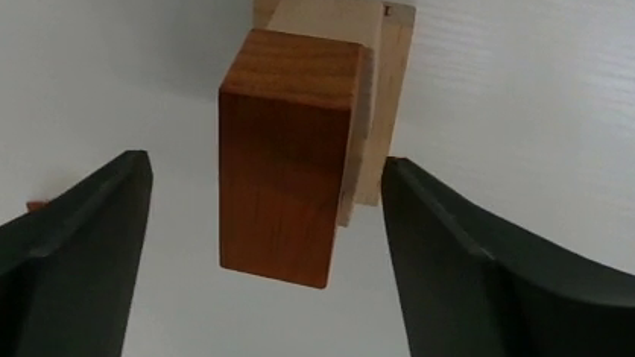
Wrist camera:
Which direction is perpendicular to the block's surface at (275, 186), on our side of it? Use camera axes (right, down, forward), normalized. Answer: [-0.16, 0.65, -0.74]
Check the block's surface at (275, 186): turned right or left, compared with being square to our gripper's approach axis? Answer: Left
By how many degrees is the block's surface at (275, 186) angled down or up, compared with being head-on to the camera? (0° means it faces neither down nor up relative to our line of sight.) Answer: Down by 42 degrees
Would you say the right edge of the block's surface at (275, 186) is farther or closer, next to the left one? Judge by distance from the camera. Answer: Closer
